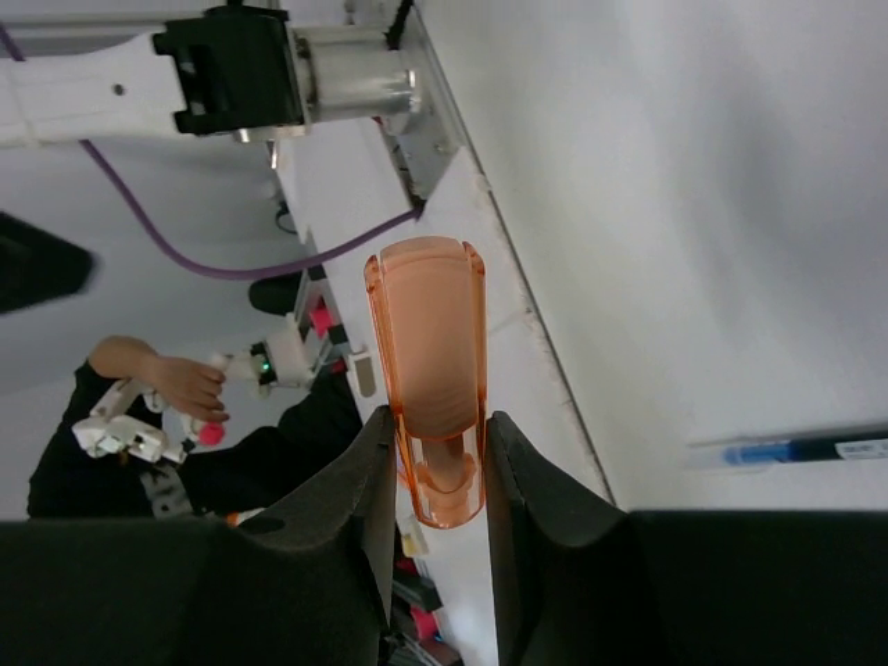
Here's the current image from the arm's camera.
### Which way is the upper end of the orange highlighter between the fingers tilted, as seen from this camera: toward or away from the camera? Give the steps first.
Ends: upper [426, 237]; lower [444, 528]
Axis, lower to upper (right, down, forward): (-0.05, -0.93, -0.38)
Result: toward

